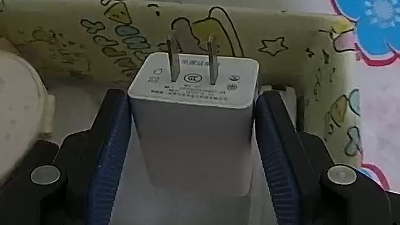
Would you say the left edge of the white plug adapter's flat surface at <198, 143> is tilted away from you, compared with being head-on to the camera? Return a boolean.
True

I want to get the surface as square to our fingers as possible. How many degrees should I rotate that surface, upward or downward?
Turn it up by 13°

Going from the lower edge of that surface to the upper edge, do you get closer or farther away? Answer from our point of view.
Closer

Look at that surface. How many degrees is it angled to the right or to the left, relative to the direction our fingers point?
Left by 10°

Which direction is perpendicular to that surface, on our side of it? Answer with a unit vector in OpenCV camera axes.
(-0.15, 0.68, -0.71)

